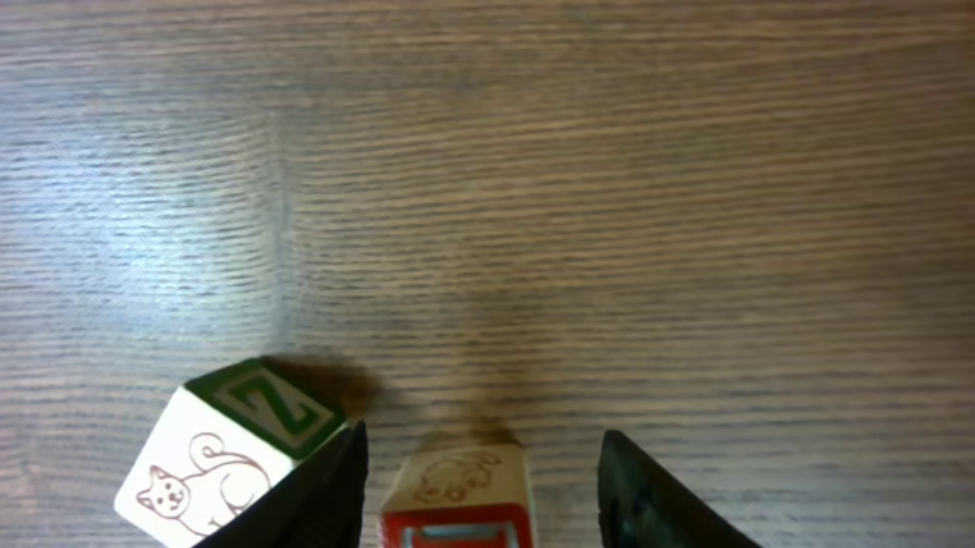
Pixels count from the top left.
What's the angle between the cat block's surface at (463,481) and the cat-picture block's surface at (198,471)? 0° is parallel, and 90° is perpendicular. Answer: 89°
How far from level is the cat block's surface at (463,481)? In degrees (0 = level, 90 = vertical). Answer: 90°
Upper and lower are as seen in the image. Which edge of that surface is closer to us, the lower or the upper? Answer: The lower edge
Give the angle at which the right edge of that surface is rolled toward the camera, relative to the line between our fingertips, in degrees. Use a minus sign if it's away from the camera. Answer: 4
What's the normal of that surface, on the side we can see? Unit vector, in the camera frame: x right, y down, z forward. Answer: (-0.07, -1.00, -0.03)
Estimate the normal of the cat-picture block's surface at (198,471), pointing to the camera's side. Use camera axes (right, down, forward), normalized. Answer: (-0.07, 0.03, -1.00)
